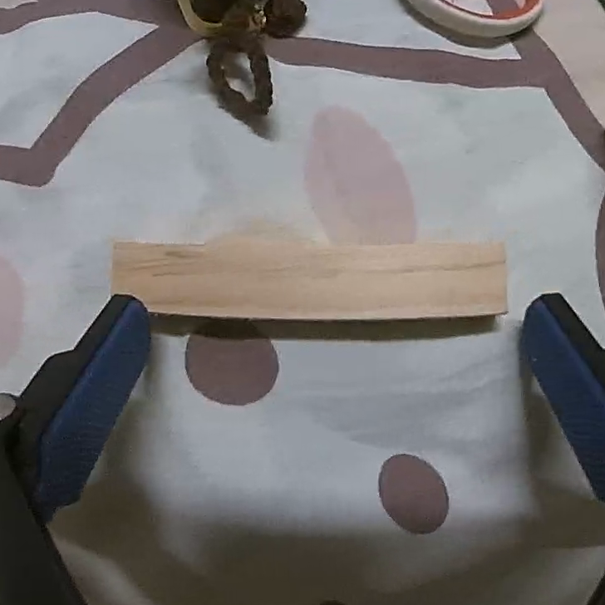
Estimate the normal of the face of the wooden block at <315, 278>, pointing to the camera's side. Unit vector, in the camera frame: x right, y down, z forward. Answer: (-0.04, -0.07, -1.00)
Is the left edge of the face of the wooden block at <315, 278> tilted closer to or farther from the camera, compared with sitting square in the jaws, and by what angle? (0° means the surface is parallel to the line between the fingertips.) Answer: 0°.
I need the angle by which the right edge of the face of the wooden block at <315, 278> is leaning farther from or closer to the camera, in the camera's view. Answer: Closer by 1°.
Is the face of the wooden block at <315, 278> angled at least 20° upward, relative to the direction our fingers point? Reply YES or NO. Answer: YES
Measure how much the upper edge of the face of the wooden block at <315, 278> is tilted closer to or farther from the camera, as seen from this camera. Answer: Farther by 7°.
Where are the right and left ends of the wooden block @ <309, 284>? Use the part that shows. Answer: <506, 276> and <111, 278>
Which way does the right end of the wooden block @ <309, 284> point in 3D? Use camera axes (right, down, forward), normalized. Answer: (1.00, -0.01, -0.04)
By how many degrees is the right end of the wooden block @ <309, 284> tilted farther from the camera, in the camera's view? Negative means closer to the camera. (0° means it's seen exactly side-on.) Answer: -2
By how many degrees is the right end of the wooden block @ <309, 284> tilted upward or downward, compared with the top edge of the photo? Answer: 0°.
